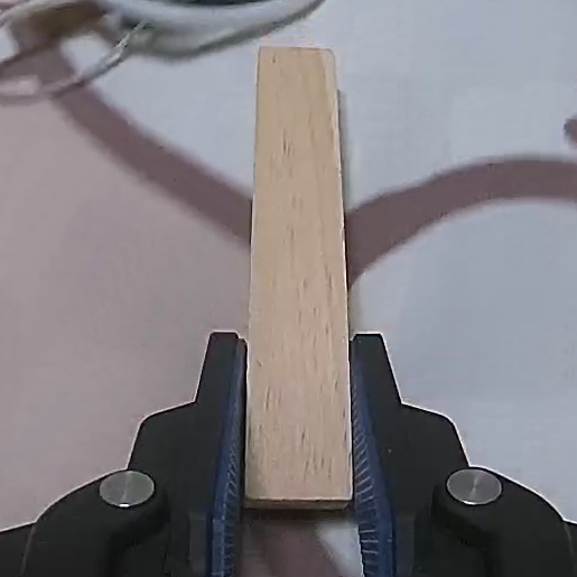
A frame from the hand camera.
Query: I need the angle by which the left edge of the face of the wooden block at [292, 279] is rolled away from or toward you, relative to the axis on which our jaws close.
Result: Away by 5°.
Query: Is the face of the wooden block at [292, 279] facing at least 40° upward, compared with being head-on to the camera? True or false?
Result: False.
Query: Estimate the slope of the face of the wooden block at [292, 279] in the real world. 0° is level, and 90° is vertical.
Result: 1°.
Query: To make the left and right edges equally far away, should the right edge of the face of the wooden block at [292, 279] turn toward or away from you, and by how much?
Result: Turn it away from me by 6°.
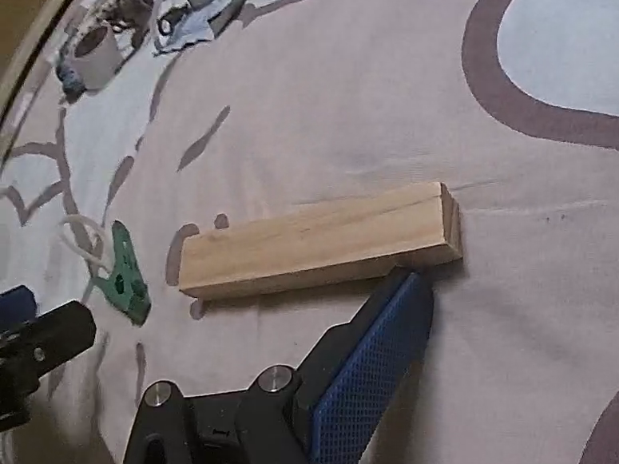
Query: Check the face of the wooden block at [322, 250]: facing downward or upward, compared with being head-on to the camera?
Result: Up.
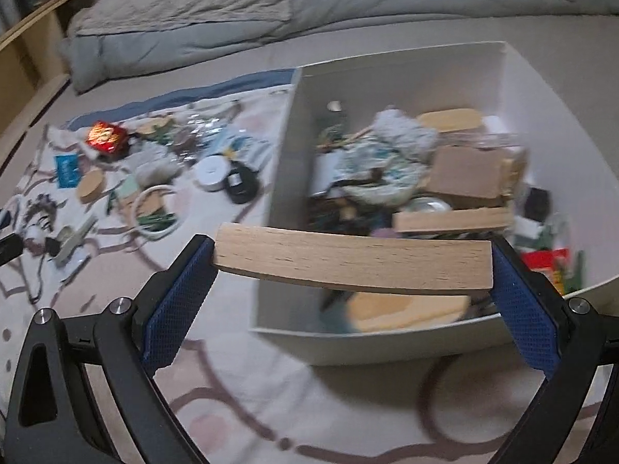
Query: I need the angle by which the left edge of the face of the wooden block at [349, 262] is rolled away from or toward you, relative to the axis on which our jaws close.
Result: Away by 4°.
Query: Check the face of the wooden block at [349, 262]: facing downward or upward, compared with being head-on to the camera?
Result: Up.
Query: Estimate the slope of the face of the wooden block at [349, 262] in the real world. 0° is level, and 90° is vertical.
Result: 18°.
